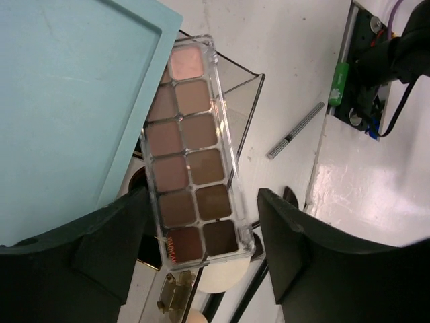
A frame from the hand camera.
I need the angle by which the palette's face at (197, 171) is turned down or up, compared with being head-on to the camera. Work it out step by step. Normal (right, down, forward): (0.03, -0.01, -1.00)
Result: Down by 2°
